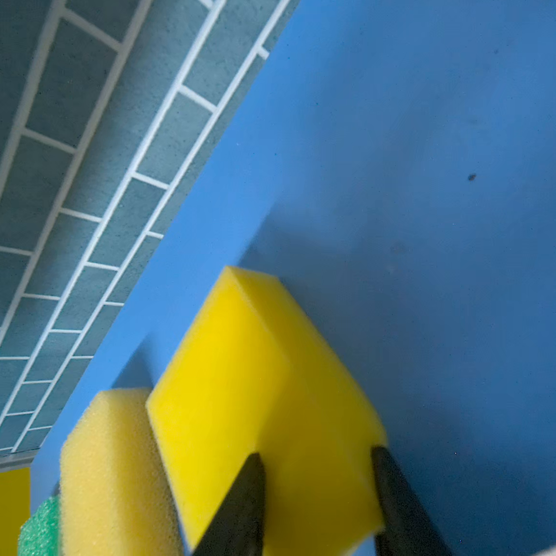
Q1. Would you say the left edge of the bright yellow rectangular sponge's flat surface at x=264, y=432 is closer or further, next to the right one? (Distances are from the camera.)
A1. Further

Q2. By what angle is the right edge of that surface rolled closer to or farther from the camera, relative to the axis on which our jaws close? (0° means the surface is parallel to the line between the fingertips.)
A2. 36 degrees closer

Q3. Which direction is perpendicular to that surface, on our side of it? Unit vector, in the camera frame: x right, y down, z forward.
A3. x=-0.66, y=-0.16, z=-0.73

